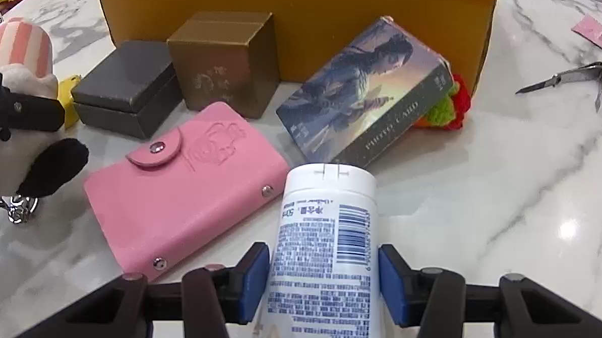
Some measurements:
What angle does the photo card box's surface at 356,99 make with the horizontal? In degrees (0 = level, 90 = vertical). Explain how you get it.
Normal (right, down, forward): (-0.54, -0.36, -0.76)
Up: (-0.07, -0.65, -0.75)
Result: 32 degrees
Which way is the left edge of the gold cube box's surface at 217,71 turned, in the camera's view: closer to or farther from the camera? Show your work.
Normal (right, down, forward): (-0.30, 0.68, -0.67)
Result: Farther
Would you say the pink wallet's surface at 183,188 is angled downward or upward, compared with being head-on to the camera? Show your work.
Normal (right, down, forward): (-0.04, -0.64, -0.76)
Result: Up
